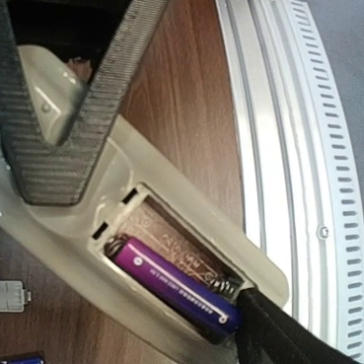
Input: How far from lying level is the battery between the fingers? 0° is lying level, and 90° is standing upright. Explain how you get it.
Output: Ends: right (235,331); left (112,239)
Axis, left to right (right, down, forward): (0.75, 0.63, 0.19)
Up: (0.21, -0.27, -0.94)
Result: 11°
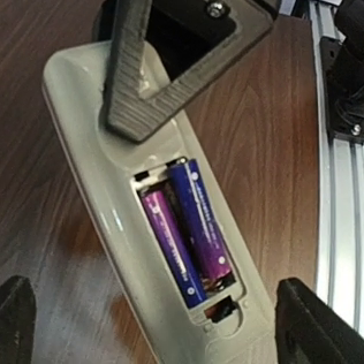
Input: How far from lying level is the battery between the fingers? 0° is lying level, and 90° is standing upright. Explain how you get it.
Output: Ends: upper (150,192); lower (199,304)
Axis, lower to upper (right, down, forward): (-0.40, -0.92, 0.02)
Up: (0.12, -0.52, -0.85)
Result: 24°
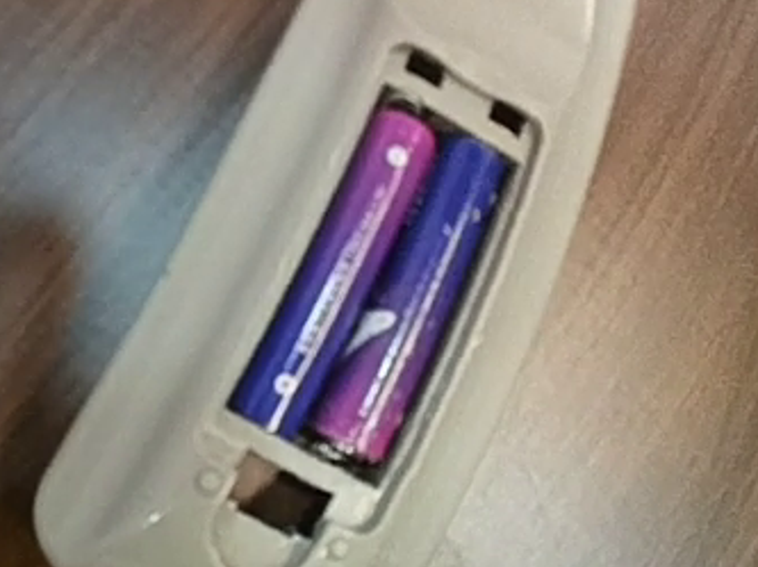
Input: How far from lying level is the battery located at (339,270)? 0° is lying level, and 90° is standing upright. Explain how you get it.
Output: Ends: upper (417,114); lower (254,422)
Axis, lower to upper (right, down, forward): (0.45, -0.86, 0.22)
Up: (0.33, -0.12, -0.93)
Result: 3°
